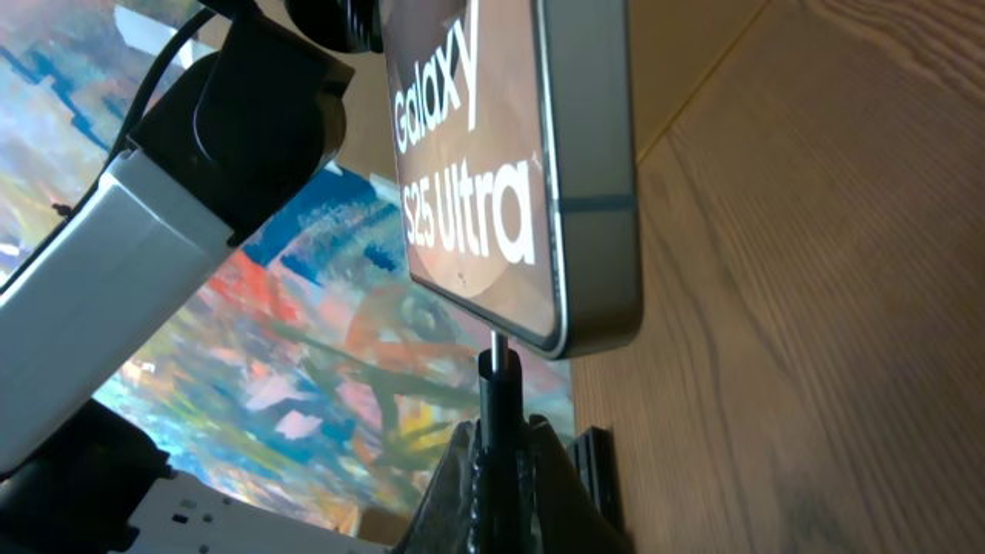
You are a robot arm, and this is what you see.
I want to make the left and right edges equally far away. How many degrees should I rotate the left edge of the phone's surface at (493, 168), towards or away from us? turn it 70° towards us
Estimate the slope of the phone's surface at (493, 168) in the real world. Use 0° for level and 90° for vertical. 30°
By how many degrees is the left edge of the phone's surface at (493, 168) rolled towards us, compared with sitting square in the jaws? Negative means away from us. -70
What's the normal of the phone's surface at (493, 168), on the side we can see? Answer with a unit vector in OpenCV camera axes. x=-0.94, y=0.12, z=-0.33
